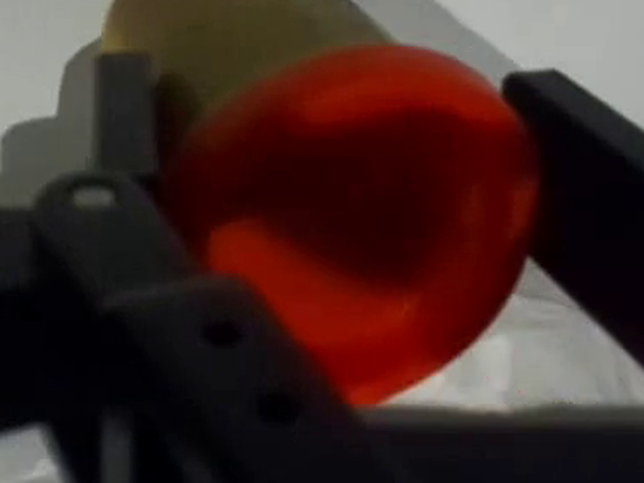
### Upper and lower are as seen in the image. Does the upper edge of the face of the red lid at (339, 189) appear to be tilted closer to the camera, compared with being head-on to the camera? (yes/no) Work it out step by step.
Normal (right, down, forward): (0.21, 0.51, -0.84)
Result: Yes

